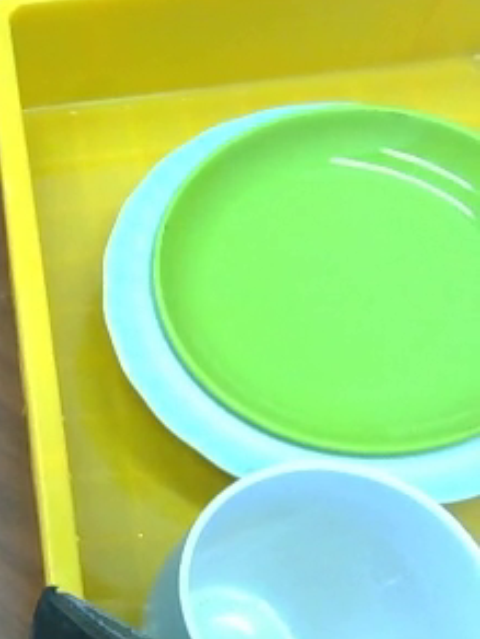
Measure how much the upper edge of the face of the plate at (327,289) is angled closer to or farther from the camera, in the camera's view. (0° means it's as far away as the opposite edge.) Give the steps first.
Normal (right, down, forward): [0.23, -0.47, -0.85]
Result: 31 degrees farther
